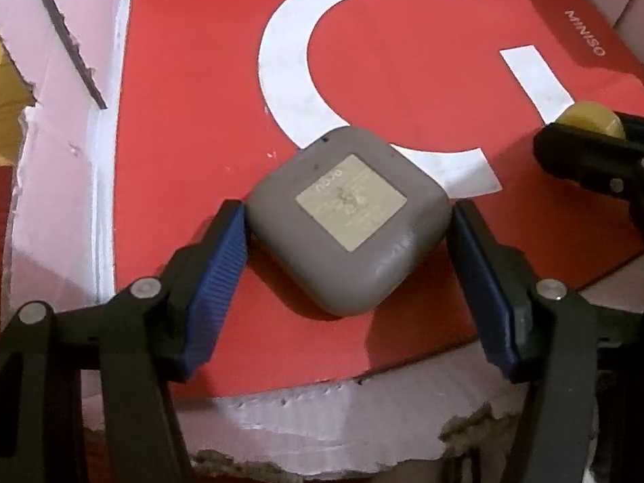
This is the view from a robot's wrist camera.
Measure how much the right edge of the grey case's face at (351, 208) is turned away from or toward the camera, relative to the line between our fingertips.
0 degrees

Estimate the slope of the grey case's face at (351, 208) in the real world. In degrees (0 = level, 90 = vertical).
4 degrees

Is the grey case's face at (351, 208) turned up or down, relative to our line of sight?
Up

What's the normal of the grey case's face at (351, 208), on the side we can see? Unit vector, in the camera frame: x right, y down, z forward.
x=-0.04, y=-0.37, z=-0.93

